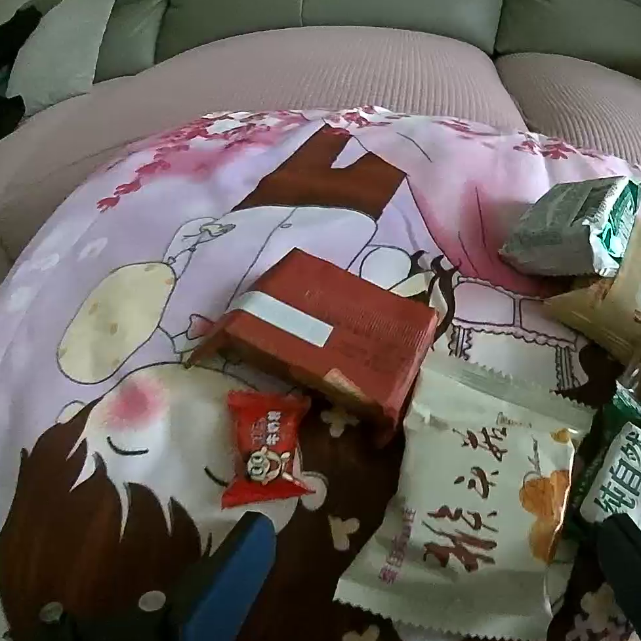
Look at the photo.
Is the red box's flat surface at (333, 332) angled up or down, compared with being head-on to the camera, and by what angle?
up by 26 degrees
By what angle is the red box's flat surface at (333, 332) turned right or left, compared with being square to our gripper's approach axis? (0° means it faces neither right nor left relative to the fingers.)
right by 16 degrees
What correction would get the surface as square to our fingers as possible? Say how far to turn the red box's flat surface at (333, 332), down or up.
turn it down by 32 degrees
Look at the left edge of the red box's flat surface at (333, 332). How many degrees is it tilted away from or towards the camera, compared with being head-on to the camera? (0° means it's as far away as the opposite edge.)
towards the camera by 2 degrees
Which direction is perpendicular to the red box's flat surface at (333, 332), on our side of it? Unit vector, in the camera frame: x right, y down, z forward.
x=0.00, y=-0.47, z=-0.88
